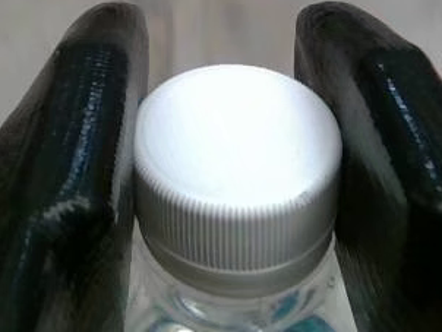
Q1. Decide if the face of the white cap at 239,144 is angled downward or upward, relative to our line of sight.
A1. up

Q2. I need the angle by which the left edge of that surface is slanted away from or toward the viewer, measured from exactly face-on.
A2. 1 deg toward

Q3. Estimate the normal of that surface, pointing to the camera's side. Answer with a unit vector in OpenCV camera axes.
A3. x=0.00, y=-0.65, z=-0.76

